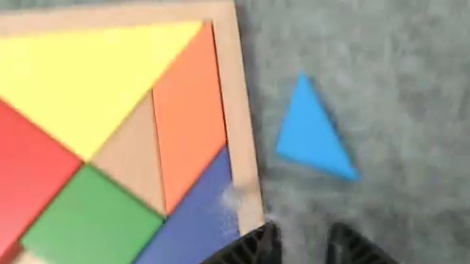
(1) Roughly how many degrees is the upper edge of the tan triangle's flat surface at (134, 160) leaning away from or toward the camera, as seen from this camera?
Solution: 8 deg away from the camera.
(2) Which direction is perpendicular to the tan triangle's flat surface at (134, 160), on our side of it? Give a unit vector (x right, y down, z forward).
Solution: [-0.01, -0.20, -0.98]
